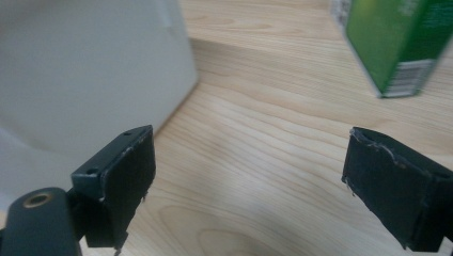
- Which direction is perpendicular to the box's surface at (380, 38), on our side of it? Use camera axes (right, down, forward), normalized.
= (-0.98, 0.11, 0.13)
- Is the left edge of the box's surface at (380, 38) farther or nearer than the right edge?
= Farther.
